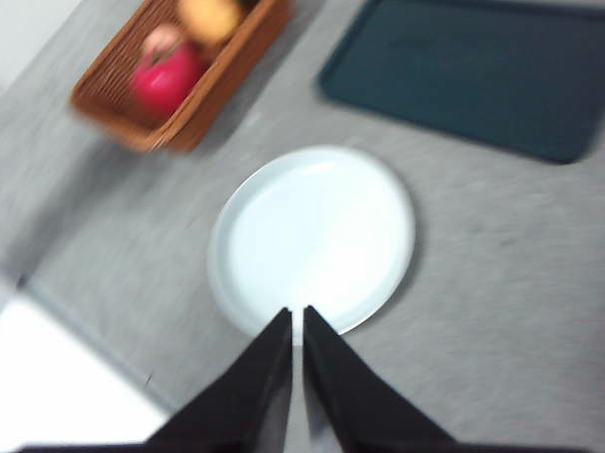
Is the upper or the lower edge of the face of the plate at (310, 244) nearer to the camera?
Lower
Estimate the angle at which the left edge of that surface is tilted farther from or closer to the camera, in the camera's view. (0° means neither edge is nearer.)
20° farther
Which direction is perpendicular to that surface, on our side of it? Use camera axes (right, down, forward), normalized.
(-0.34, -0.40, -0.85)
